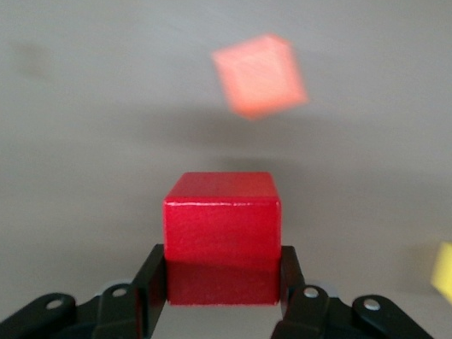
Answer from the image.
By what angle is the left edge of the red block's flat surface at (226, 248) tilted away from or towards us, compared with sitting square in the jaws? 1° away from us.
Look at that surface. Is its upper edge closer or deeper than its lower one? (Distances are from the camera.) Closer.
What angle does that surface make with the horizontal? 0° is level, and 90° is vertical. 3°.
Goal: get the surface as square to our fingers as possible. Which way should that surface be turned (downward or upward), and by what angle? Turn it 4° upward.
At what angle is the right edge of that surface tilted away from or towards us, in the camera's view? 4° towards us.
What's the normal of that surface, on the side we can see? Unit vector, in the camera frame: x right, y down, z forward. (-0.06, 0.25, -0.97)
